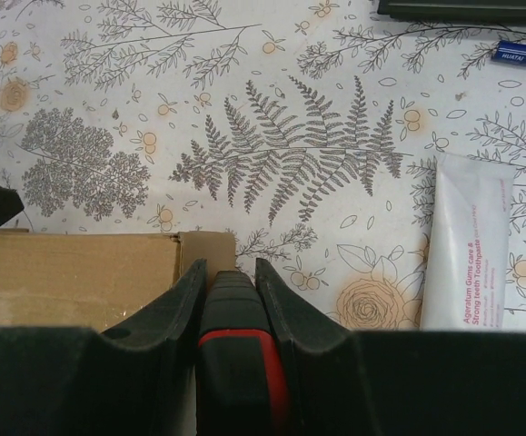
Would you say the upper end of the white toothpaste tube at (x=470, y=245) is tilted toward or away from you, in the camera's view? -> Away.
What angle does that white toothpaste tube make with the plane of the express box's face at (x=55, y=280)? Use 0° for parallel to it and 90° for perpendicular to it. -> 5 deg.
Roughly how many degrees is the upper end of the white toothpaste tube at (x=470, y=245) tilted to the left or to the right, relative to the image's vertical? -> Right by 4 deg.
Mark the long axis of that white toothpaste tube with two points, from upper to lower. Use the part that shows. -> (x=476, y=153) and (x=462, y=338)
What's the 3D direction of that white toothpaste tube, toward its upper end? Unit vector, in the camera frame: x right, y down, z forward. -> [0.15, -0.98, 0.16]
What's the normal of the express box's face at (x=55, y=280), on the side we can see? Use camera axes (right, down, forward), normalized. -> [-0.19, -0.09, -0.98]
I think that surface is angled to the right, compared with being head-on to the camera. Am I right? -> No.
